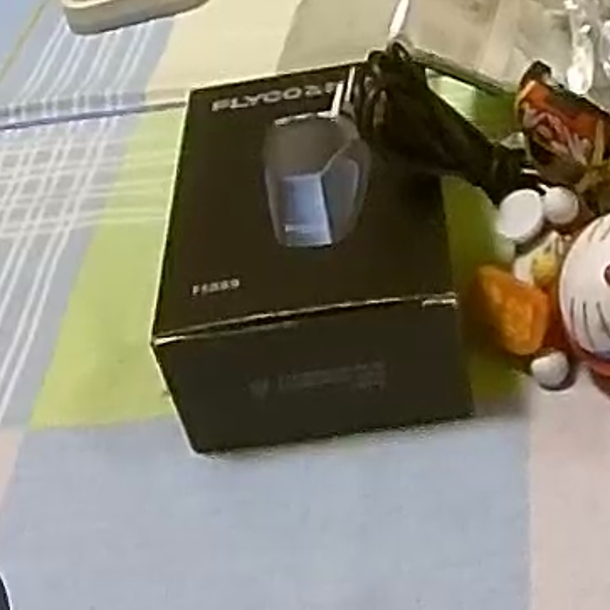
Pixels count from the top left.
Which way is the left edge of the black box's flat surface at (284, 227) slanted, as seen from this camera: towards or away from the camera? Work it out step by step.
Normal (right, down, forward): x=-0.20, y=-0.74, z=-0.64
Result: away

